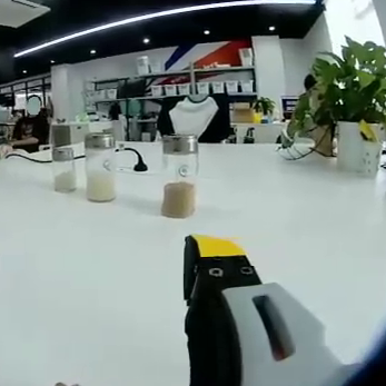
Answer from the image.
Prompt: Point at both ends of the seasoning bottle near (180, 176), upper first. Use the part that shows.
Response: (179, 135) and (178, 217)

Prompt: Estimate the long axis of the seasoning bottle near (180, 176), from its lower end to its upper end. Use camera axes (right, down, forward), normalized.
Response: x=0.03, y=-0.95, z=-0.32

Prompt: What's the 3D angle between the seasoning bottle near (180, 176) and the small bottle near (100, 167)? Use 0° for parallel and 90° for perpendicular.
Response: 2°.

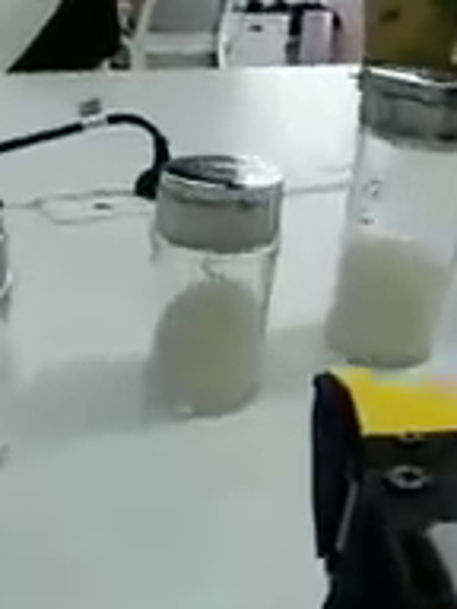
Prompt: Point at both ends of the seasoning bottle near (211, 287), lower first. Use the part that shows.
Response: (193, 415) and (224, 157)

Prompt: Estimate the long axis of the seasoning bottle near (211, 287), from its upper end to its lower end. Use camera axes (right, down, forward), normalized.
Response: x=-0.11, y=0.89, z=0.44

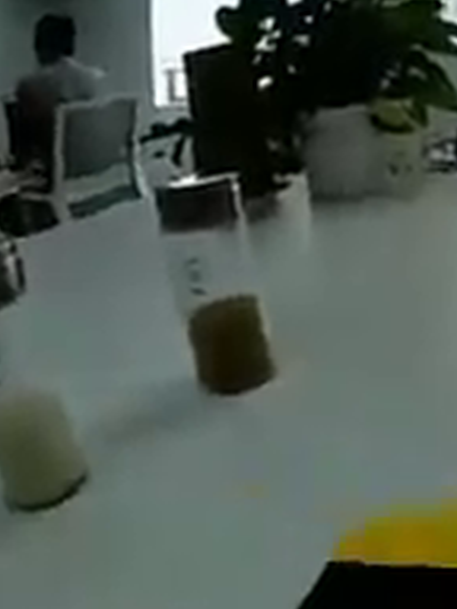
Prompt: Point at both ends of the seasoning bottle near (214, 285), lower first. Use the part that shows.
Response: (245, 391) and (191, 177)

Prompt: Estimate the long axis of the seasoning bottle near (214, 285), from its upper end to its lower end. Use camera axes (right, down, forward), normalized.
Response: x=0.25, y=0.93, z=0.28

